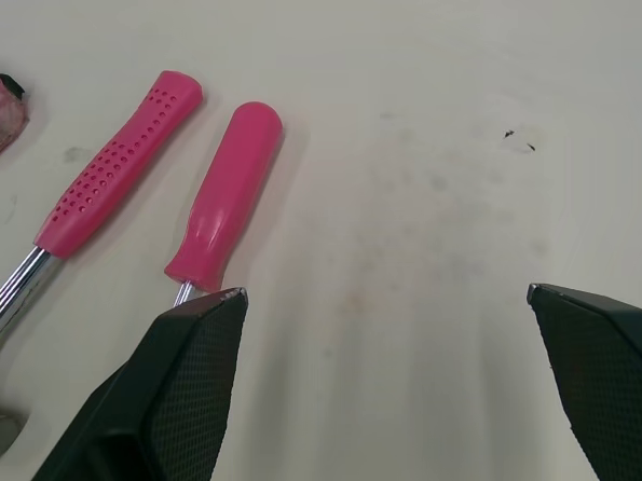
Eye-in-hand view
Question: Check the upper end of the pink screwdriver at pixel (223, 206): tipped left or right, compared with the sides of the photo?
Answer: right

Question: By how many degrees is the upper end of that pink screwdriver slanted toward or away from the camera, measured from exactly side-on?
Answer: 22 degrees away from the camera

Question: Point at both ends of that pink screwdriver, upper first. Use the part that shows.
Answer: (264, 104) and (182, 308)

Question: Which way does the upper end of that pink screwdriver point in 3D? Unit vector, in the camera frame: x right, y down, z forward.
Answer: (0.27, -0.89, 0.36)

